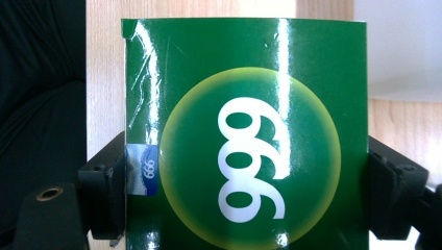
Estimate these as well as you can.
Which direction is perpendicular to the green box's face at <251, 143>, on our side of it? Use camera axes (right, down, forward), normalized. [0.02, 0.03, -1.00]
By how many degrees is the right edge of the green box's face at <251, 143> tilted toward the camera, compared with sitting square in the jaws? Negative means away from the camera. -1
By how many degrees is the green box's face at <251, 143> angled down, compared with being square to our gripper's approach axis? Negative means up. -16
